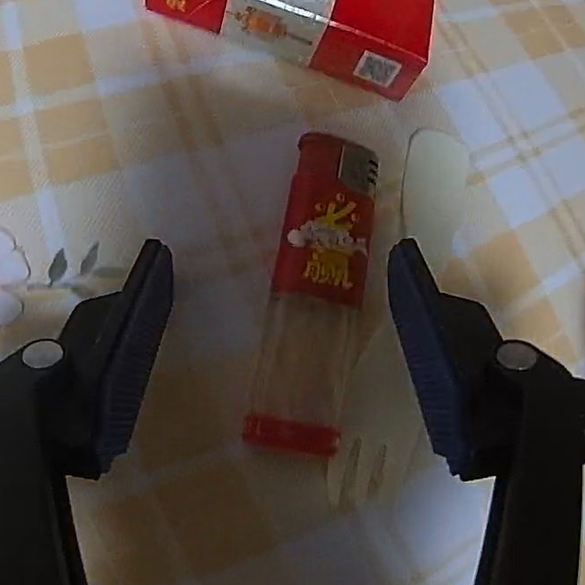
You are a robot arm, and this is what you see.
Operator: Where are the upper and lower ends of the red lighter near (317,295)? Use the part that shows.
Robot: (346,137) and (283,449)
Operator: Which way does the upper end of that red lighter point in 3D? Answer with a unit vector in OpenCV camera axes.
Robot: (0.20, -0.96, 0.21)
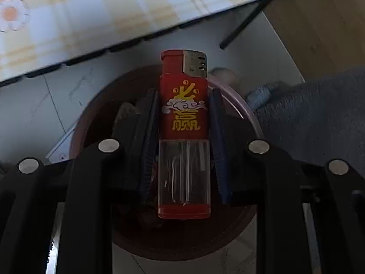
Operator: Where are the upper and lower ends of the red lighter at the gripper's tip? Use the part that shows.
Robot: (185,50) and (182,220)
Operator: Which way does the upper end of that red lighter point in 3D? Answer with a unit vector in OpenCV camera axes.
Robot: (0.02, -0.98, 0.17)
